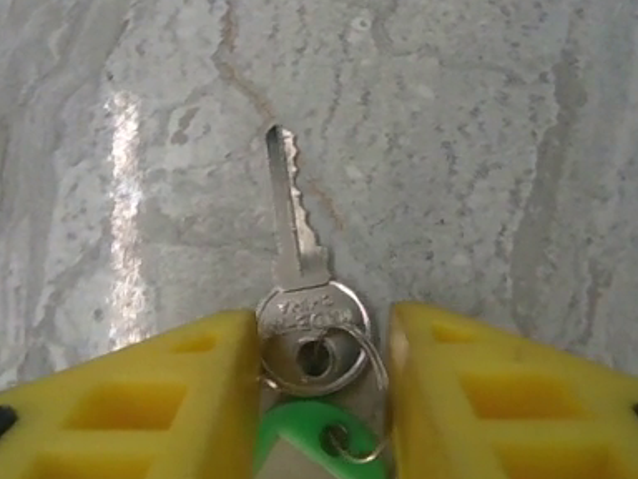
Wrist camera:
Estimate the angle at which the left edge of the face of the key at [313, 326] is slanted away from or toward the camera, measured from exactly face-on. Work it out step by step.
Normal (right, down, forward): x=-0.09, y=-0.21, z=-0.97
Result: 5° away from the camera
